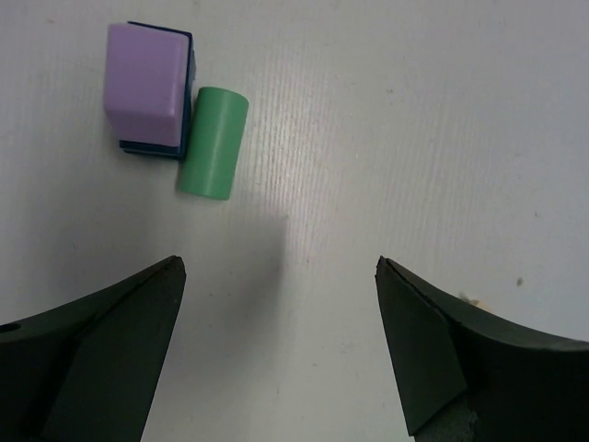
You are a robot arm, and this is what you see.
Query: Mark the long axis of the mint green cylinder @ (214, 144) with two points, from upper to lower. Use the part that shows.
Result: (225, 89) and (204, 196)
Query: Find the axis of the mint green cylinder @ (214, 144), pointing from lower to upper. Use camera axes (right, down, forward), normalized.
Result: [0.22, -0.97, -0.09]
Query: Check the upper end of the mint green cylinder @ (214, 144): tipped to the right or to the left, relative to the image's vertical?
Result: To the right
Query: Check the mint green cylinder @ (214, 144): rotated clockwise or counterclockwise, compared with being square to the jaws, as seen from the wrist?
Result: Clockwise
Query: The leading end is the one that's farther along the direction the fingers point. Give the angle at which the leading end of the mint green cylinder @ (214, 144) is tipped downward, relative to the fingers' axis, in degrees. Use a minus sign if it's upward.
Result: -46
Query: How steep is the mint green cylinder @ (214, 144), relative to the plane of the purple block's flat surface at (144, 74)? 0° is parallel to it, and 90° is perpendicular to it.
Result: 1 degree
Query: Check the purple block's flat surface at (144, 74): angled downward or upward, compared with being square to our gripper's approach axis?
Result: Upward
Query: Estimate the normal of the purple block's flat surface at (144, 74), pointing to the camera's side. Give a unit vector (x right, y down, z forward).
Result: [0.26, 0.13, -0.96]
